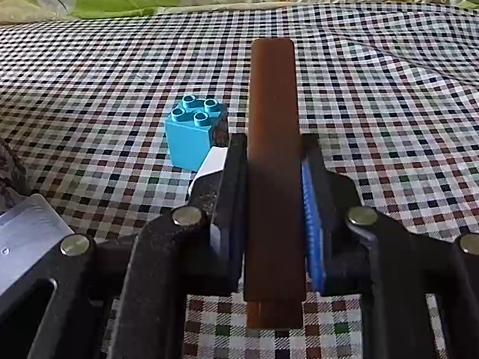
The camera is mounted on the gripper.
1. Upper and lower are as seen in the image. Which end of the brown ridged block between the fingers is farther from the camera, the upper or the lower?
upper
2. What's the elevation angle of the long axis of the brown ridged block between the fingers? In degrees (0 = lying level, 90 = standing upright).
19°
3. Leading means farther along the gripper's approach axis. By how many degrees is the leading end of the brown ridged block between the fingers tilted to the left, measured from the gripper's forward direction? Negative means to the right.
0
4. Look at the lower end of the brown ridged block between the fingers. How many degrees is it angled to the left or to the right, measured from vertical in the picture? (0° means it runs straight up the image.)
0°
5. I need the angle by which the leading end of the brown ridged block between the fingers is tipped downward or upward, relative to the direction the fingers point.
31° up
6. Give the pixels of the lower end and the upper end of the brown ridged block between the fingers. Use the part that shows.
[274, 329] and [274, 38]
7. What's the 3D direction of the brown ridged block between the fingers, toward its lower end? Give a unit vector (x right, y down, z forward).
x=-0.05, y=0.91, z=-0.41
